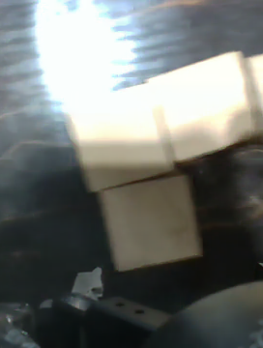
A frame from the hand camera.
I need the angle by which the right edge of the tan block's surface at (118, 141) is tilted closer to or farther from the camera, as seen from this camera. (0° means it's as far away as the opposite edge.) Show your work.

Normal (right, down, forward): [0.14, 0.13, -0.98]
Result: Farther by 7°.

